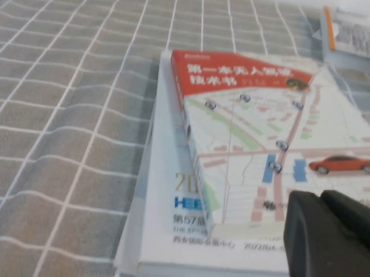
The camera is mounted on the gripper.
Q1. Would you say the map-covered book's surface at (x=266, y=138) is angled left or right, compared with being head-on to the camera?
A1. Right.

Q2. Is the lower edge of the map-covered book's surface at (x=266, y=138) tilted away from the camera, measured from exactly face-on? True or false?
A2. False.

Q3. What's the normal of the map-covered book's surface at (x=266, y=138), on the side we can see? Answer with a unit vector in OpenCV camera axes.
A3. x=0.12, y=-0.75, z=-0.65

